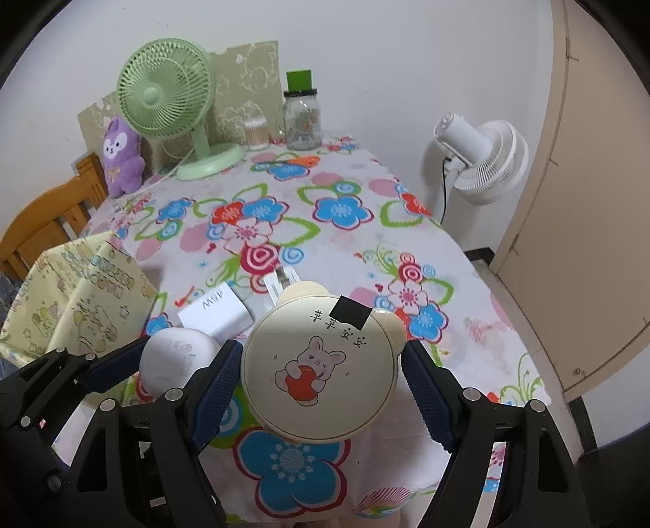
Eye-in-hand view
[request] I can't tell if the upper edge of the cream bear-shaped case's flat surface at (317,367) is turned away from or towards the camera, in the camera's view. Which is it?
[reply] Away
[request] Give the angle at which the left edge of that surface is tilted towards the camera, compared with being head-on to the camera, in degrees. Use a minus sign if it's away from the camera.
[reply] -4
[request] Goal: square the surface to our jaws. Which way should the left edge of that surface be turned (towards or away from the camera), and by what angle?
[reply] Turn it towards the camera by 3°
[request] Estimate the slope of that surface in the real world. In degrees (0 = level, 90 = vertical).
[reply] 8°
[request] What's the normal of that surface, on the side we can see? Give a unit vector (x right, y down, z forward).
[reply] x=-0.05, y=-0.59, z=-0.81
